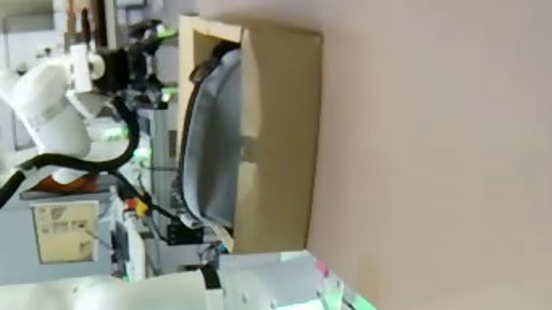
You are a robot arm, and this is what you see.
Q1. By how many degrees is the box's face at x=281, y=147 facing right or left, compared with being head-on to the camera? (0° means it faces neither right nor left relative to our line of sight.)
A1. 21° right.

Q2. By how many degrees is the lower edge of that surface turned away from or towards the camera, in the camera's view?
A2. 15° away from the camera.

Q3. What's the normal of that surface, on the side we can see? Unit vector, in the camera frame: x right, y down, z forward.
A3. (0.34, 0.25, -0.90)

